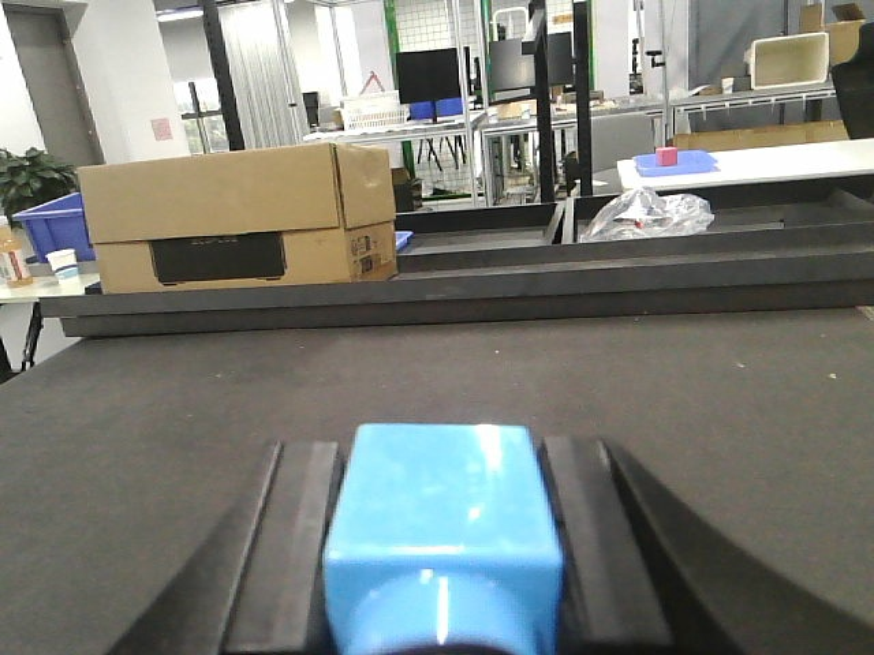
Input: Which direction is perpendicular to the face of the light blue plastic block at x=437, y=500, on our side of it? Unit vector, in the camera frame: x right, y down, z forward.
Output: [0.00, -0.92, -0.39]
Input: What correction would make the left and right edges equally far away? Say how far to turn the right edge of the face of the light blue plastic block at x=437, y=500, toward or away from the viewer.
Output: 0°.
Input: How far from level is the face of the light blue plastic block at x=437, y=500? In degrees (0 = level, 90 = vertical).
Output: 7°.
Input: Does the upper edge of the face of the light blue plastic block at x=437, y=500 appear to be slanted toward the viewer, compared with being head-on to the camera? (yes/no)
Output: No.
